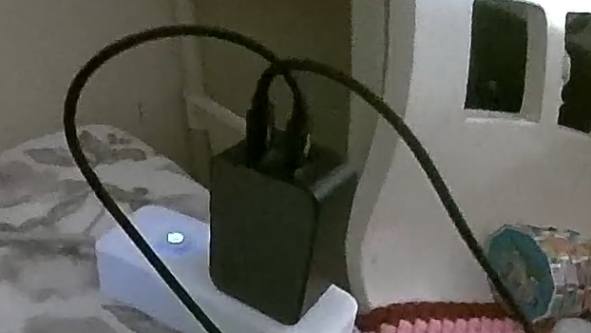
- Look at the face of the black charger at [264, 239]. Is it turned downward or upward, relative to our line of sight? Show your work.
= Normal (right, down, forward): [-0.41, 0.38, -0.83]
Result: Down.
